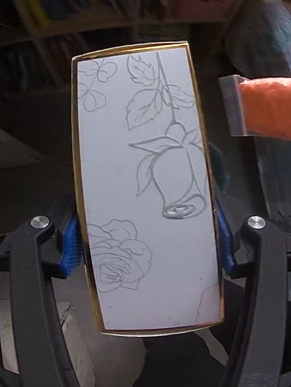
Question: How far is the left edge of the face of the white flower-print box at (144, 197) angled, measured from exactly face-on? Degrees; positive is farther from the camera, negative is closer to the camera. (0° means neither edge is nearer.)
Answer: 0

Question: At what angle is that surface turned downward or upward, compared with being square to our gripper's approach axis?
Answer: Upward by 29°.

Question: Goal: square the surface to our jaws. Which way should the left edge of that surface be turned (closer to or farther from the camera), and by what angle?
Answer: 0°.

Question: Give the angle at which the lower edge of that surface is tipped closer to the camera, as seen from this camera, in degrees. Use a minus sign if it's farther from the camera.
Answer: -4

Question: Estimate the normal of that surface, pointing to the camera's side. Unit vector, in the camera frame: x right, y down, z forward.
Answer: (0.00, 0.06, -1.00)

